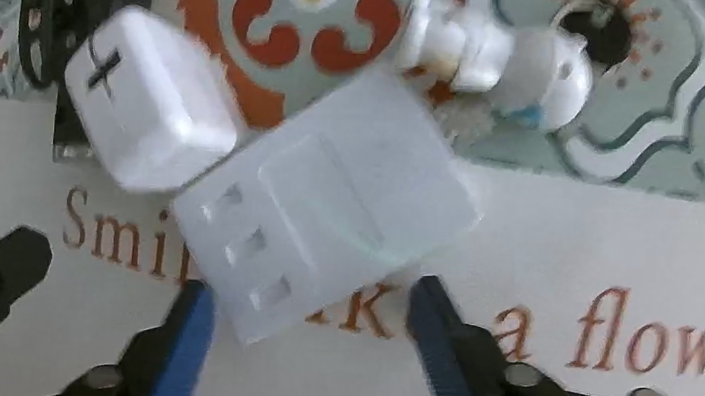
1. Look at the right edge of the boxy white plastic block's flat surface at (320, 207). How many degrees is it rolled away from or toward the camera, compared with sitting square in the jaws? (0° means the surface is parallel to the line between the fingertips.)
17 degrees toward
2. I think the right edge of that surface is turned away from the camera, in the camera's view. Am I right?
no
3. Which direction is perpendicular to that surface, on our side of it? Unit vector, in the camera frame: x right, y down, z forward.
[-0.20, 0.04, -0.98]
